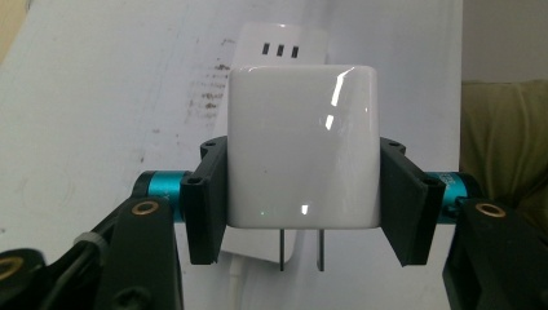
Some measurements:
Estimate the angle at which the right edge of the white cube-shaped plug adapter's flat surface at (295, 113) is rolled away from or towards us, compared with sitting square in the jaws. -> 5° towards
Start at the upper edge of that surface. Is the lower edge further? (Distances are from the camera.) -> No
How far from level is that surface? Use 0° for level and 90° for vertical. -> 10°
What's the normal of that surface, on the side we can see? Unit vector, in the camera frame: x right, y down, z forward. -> (-0.08, -0.10, -0.99)
